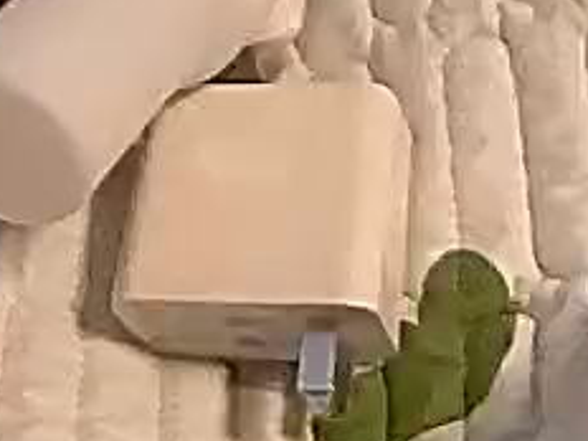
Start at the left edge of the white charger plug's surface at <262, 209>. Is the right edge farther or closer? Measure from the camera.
closer

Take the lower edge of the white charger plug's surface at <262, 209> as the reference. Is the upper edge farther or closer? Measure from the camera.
farther

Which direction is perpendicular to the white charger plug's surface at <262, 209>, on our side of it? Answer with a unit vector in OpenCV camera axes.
(-0.13, -0.44, -0.89)

